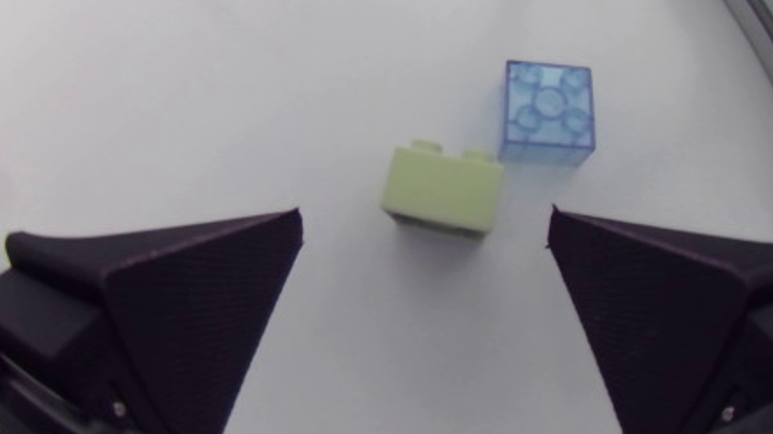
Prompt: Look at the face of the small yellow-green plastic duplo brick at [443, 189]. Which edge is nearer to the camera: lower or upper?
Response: lower

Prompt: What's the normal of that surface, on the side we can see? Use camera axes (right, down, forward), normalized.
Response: x=-0.16, y=-0.15, z=-0.98

